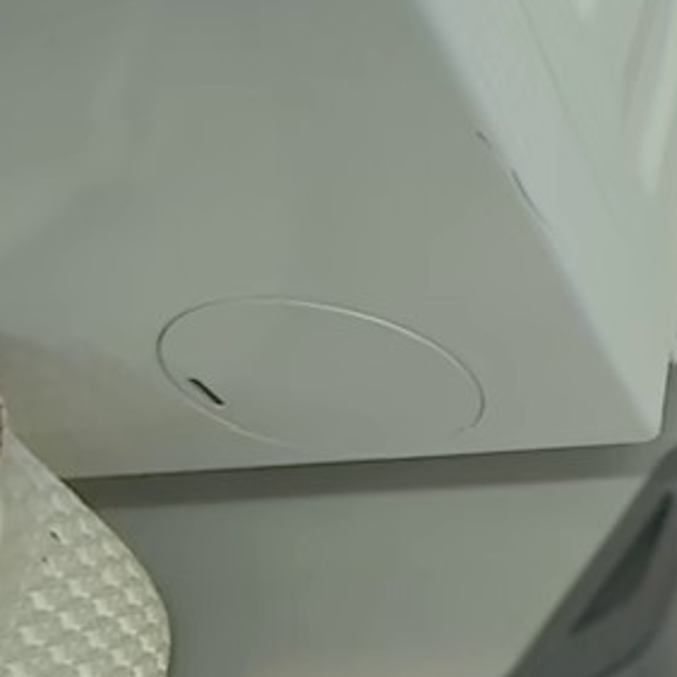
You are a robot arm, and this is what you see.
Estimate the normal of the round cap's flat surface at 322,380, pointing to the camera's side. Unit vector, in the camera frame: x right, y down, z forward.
x=-0.21, y=0.82, z=-0.54
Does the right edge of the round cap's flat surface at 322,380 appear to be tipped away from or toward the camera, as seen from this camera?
Toward.
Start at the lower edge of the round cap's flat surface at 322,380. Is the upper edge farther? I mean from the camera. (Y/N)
N
